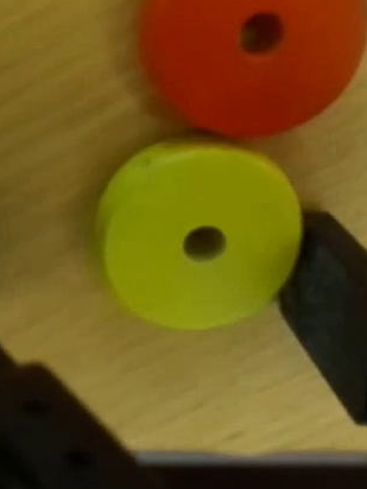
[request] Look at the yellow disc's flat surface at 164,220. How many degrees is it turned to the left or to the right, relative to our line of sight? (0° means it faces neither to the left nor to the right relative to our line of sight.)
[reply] to the right by 12 degrees
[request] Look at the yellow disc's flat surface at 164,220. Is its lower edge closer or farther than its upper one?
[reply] farther
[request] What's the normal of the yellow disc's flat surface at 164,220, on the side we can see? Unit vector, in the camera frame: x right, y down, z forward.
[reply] (0.20, 0.45, -0.87)
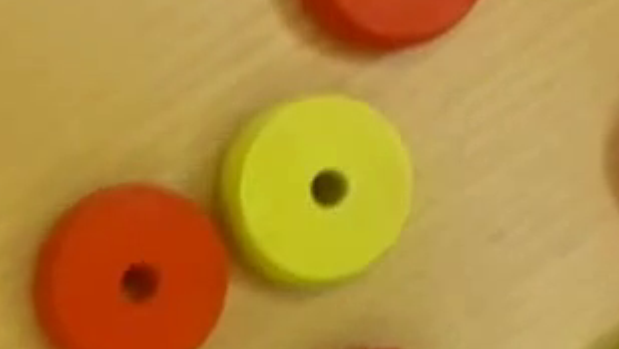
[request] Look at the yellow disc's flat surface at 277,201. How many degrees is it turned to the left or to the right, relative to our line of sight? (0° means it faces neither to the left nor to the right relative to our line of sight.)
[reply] to the right by 25 degrees
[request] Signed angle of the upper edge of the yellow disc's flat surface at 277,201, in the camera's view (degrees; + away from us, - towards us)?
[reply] -1
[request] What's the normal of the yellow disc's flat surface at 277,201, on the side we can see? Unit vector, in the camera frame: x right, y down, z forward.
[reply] (0.43, 0.00, -0.90)
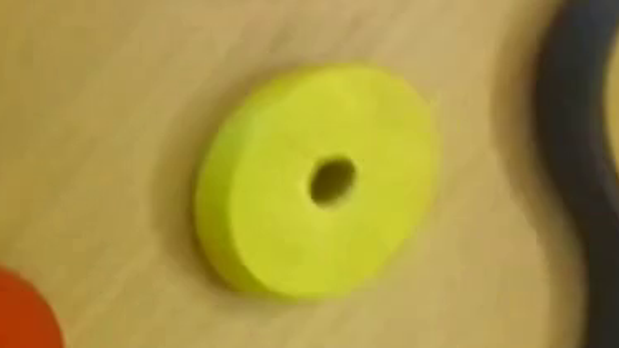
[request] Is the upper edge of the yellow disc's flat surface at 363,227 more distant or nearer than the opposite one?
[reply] nearer
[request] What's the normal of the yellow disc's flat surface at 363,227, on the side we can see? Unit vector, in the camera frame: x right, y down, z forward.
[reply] (0.57, 0.12, -0.82)
